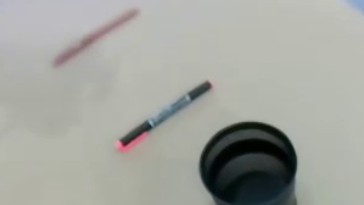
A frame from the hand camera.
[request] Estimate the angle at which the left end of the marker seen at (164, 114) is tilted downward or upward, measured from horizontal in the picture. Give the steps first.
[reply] Ends: left (118, 148); right (210, 83)
Result: 35° down
